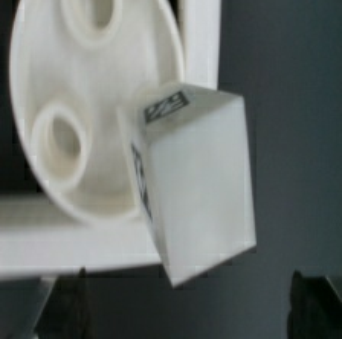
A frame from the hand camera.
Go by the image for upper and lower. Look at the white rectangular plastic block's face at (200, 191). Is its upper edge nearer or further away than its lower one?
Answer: nearer
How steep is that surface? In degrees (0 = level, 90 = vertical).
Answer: 3 deg
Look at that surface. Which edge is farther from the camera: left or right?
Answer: the right edge
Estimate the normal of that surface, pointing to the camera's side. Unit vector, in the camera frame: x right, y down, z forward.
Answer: (0.14, 0.35, -0.93)
